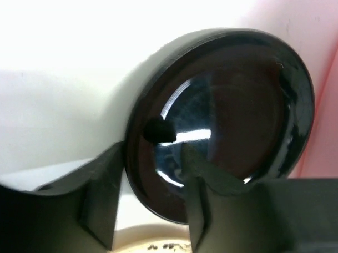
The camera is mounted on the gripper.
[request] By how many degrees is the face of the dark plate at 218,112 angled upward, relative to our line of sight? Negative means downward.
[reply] -23
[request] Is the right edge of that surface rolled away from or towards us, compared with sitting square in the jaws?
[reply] Away
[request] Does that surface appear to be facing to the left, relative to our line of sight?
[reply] No
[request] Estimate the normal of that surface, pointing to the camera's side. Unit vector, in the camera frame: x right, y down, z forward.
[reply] [0.28, 0.39, -0.88]
